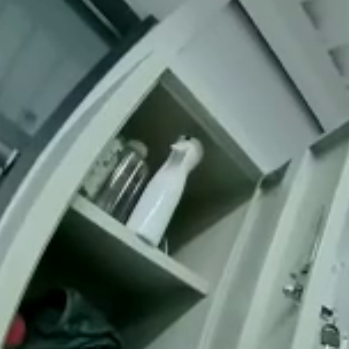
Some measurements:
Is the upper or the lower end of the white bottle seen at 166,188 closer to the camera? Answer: the lower end
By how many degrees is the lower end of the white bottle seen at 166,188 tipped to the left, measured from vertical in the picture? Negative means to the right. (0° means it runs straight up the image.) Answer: 29
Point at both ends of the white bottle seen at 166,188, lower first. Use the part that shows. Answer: 140,238 and 194,139
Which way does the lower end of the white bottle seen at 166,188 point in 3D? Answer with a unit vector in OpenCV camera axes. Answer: (-0.41, 0.73, -0.55)
